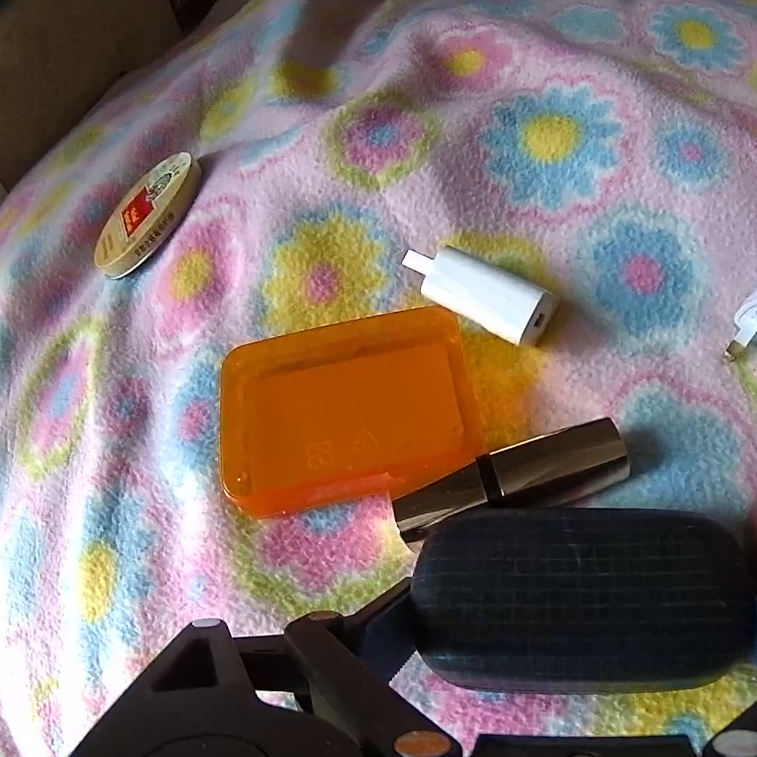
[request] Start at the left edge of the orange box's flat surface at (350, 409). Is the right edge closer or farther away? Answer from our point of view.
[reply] Closer
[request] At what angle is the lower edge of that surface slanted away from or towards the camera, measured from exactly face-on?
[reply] 22° towards
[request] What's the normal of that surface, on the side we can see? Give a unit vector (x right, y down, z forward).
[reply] [-0.14, -0.42, -0.90]
